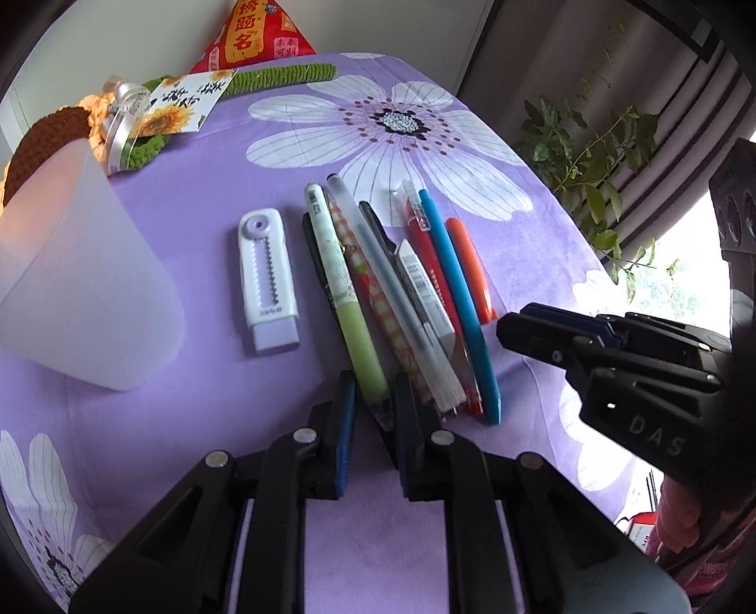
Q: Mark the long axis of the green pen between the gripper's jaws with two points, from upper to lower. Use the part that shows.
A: (x=310, y=183) and (x=388, y=429)
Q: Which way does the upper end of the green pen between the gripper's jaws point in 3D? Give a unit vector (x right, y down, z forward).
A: [-0.32, -0.89, 0.32]
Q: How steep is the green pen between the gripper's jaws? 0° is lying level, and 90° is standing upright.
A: 1 degree
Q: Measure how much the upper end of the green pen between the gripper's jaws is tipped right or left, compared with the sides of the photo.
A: left by 18 degrees
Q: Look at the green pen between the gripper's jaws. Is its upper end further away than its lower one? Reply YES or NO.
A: YES
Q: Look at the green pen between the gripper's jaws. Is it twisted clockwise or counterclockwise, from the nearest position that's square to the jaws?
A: counterclockwise
